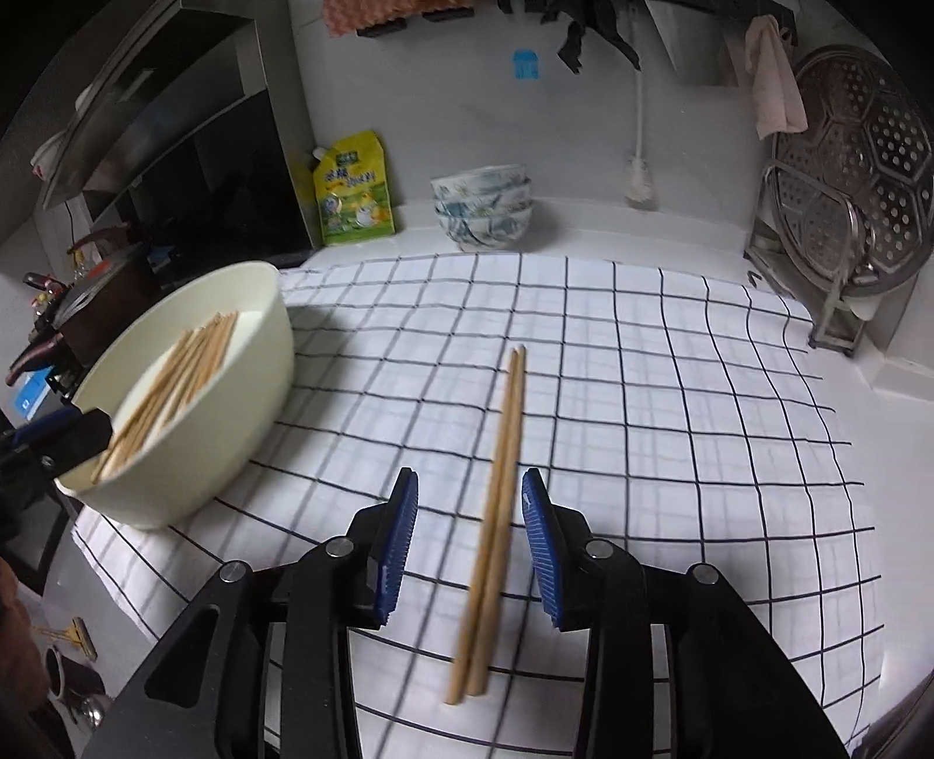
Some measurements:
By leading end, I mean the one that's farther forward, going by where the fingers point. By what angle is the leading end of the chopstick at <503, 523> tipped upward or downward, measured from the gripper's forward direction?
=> up by 34°
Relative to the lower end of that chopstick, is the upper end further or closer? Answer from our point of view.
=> further
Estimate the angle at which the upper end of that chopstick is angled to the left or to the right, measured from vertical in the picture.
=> right by 8°
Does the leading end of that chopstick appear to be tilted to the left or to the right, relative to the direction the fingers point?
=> right
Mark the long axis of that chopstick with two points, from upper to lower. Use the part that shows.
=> <522, 346> and <475, 695>
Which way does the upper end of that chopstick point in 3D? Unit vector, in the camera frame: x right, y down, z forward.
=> [0.17, -0.70, 0.69]
